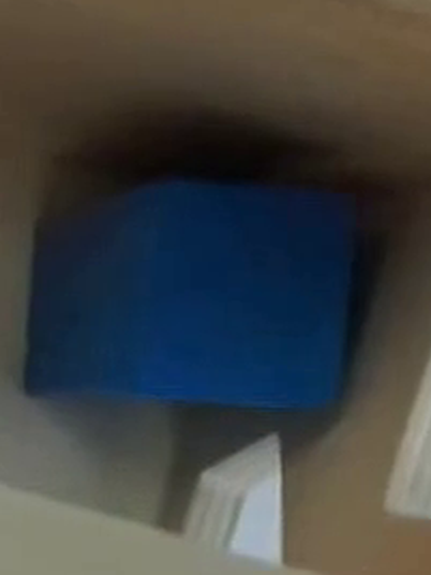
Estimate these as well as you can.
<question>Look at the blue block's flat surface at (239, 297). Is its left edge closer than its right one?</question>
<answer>yes</answer>
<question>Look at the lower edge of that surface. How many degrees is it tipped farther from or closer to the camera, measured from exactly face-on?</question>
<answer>4 deg closer to the camera</answer>
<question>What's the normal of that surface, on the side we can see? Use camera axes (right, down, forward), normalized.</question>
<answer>(0.37, -0.06, -0.93)</answer>
